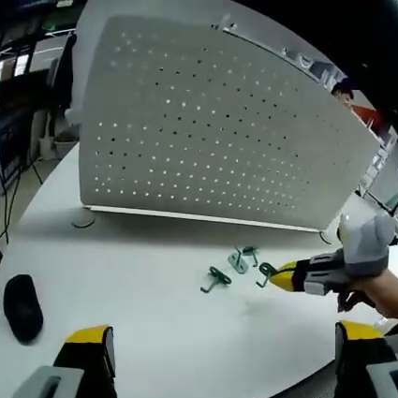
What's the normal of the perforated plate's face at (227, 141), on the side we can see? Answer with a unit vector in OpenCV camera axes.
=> [0.18, 0.57, -0.81]
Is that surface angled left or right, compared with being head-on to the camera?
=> right
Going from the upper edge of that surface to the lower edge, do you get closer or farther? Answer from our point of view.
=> farther
